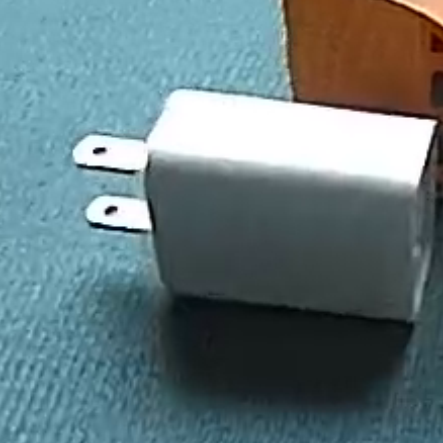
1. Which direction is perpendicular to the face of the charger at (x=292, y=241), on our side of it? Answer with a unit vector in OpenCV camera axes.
(-0.27, 0.60, -0.75)
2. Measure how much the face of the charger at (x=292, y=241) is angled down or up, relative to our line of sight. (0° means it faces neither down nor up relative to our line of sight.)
39° down
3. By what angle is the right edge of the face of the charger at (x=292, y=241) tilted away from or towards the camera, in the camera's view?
17° towards the camera
